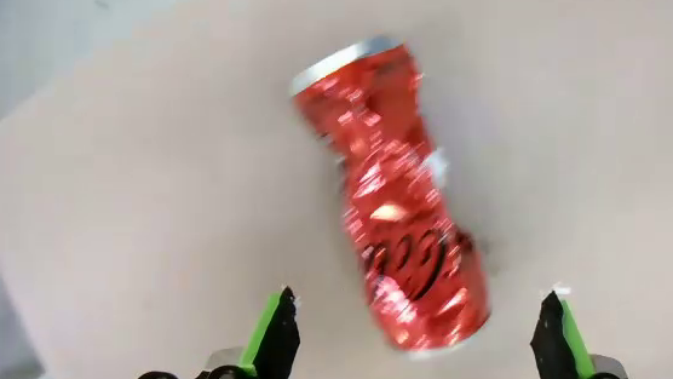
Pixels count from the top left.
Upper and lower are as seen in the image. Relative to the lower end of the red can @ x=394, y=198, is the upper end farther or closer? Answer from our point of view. closer
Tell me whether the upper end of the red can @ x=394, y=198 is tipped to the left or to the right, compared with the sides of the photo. to the left
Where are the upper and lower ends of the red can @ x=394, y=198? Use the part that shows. x=344, y=47 and x=442, y=348
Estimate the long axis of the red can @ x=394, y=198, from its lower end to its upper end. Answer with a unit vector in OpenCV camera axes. x=-0.32, y=-0.94, z=-0.11
